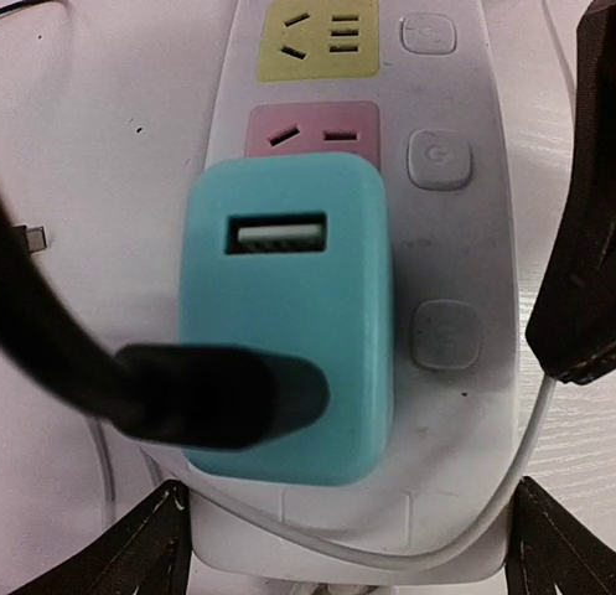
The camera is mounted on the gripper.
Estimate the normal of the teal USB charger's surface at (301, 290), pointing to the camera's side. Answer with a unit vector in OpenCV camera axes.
x=-0.15, y=-0.17, z=-0.97
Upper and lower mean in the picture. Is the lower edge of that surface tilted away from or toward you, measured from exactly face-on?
Toward
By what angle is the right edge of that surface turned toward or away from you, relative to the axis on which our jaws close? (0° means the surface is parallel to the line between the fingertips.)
Toward by 3°
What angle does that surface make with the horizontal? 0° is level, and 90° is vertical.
7°
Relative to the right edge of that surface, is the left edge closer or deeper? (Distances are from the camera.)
Deeper
